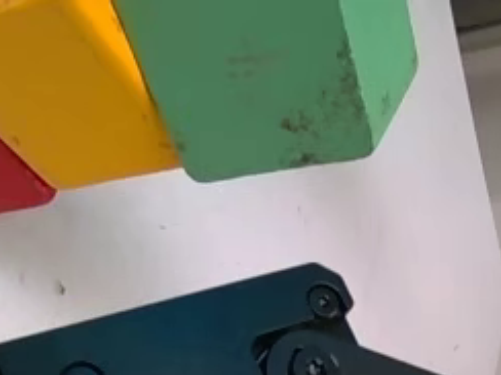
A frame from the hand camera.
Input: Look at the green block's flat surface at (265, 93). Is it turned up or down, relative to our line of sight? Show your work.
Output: Normal (right, down, forward): [-0.17, 0.61, -0.77]
Result: Down.
